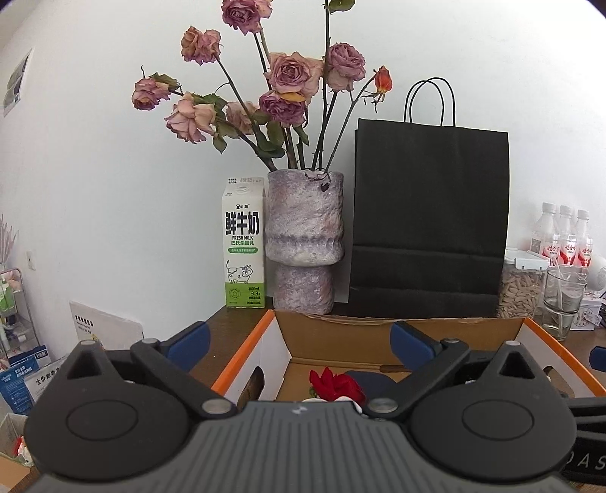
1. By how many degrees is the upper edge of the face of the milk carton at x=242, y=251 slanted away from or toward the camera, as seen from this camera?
Toward the camera by 10°.
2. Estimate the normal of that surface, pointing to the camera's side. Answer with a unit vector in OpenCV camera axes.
(0.05, 0.16, -0.99)
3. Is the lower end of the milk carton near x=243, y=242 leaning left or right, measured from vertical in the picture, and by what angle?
Right by 1°.
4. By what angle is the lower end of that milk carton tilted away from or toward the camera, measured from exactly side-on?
Away from the camera by 8°.
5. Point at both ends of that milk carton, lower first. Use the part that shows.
x=246, y=308 and x=243, y=177
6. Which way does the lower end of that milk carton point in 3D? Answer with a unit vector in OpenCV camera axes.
(-0.01, 0.99, 0.15)
